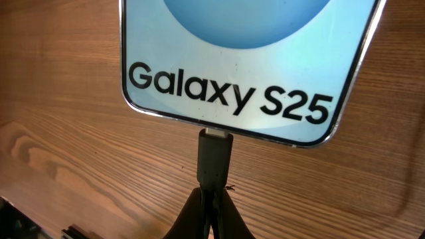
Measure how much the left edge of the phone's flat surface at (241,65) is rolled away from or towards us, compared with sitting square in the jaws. away by 13 degrees
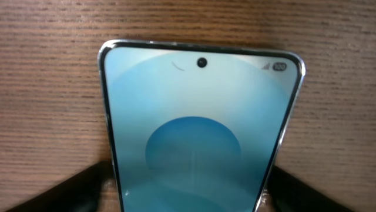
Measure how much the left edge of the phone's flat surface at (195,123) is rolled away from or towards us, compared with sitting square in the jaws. away by 1 degree
